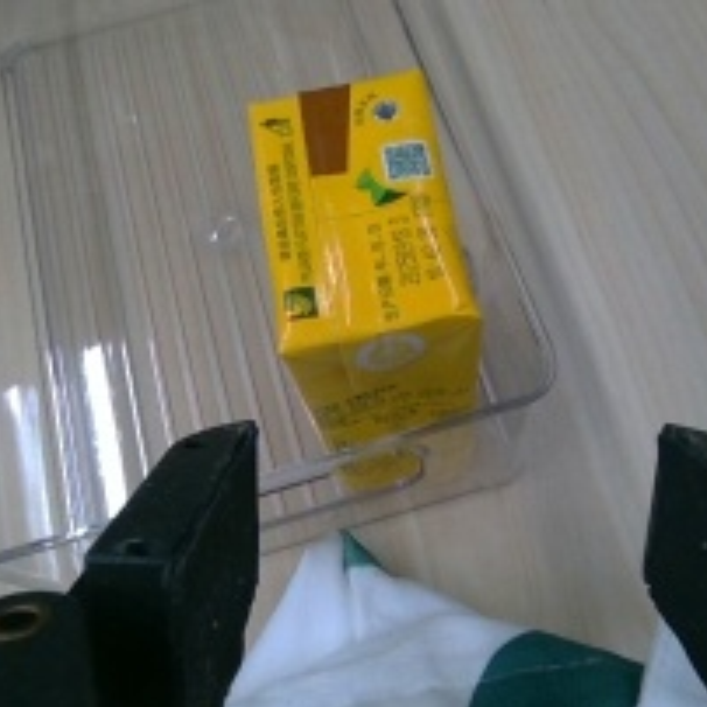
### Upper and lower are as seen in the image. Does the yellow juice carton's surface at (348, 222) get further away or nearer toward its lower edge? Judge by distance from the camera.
nearer

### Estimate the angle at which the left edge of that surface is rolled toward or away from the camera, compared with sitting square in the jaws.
away by 6°

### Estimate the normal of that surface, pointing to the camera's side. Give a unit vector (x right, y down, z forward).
[-0.13, -0.42, -0.90]

